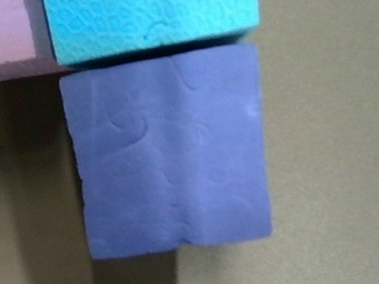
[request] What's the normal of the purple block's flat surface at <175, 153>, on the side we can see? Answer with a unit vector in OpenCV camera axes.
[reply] x=-0.02, y=0.07, z=-1.00
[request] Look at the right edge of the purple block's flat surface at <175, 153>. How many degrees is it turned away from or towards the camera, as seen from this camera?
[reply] towards by 3°
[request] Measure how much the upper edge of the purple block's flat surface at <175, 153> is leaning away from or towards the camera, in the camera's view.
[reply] towards by 5°
